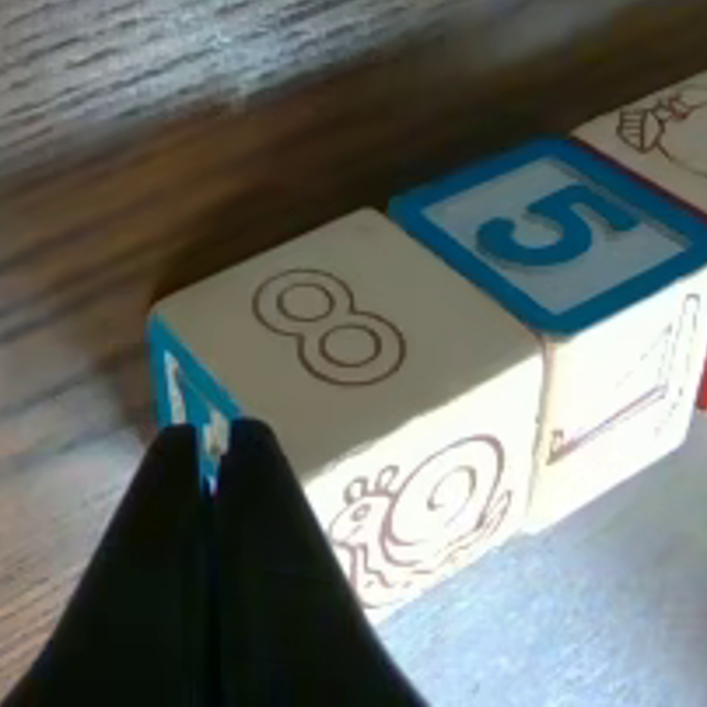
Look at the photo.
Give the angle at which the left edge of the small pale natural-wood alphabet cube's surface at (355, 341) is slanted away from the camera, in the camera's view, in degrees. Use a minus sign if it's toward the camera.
-3
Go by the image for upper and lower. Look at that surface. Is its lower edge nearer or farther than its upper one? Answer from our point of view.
Nearer.
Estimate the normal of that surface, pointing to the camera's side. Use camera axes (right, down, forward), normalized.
x=0.04, y=-0.70, z=-0.72
